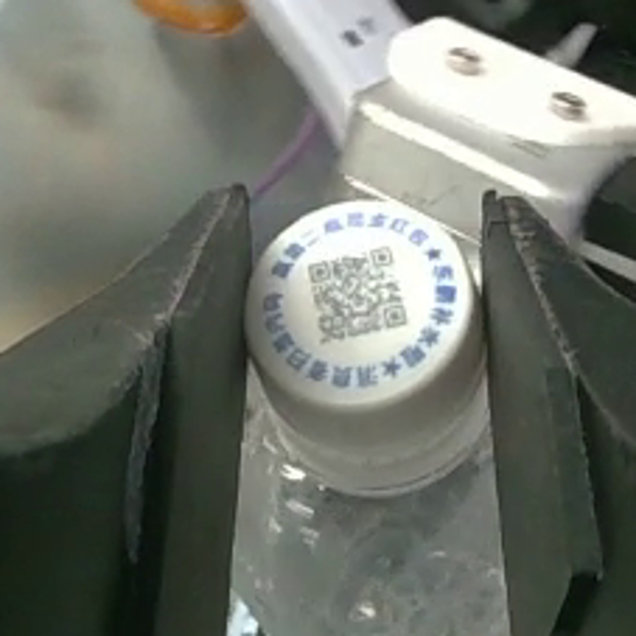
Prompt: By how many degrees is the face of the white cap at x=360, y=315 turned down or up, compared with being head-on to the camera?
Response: 29° up

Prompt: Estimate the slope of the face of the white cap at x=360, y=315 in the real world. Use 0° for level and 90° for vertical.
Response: 8°

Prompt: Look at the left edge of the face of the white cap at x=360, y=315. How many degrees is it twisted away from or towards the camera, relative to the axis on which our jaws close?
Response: 3° away

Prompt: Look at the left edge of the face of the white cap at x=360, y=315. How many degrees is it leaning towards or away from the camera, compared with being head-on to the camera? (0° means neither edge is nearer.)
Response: 4° away

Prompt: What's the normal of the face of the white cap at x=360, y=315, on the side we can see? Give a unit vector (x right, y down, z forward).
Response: (-0.10, -0.49, -0.87)

